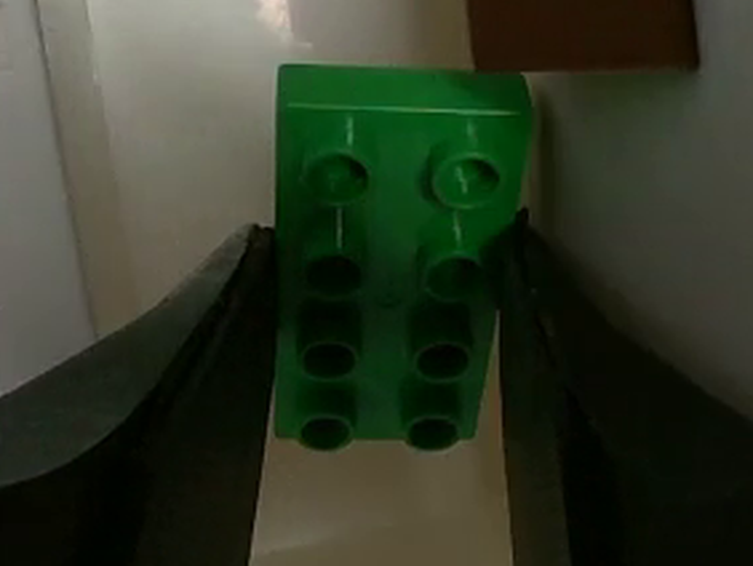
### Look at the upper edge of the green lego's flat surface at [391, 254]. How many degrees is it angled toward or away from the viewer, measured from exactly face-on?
toward the viewer by 41°

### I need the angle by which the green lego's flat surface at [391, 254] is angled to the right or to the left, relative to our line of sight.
to the right by 2°

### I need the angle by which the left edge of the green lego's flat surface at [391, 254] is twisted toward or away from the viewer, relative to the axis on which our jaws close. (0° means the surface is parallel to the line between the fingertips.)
toward the viewer by 4°

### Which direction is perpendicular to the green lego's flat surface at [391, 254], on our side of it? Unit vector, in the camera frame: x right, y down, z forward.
[0.02, 0.67, -0.74]

